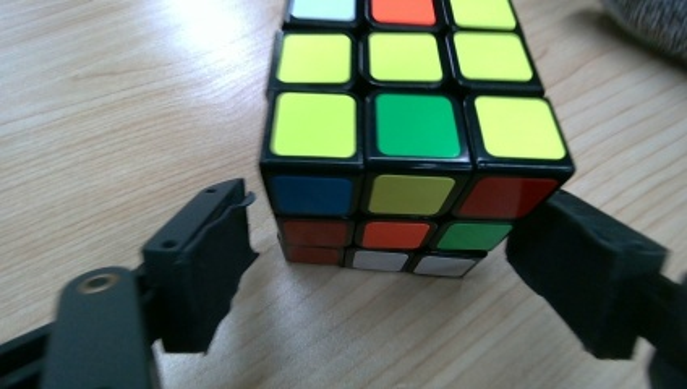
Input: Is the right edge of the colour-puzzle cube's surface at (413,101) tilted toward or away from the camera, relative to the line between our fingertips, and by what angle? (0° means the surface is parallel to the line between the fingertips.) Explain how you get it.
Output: Normal (right, down, forward): [0.01, -0.45, -0.89]
Line between the fingertips: [1.00, 0.00, 0.00]
Result: 0 degrees
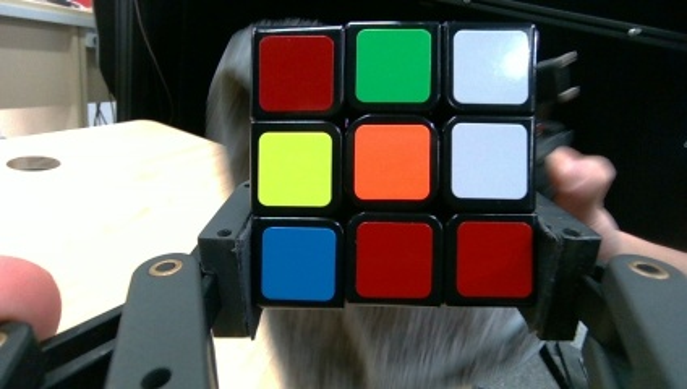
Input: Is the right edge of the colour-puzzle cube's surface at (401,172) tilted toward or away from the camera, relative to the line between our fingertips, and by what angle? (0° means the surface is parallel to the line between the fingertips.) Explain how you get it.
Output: Normal (right, down, forward): [-0.04, 0.07, -1.00]
Line between the fingertips: [1.00, 0.00, 0.00]
Result: 3 degrees toward
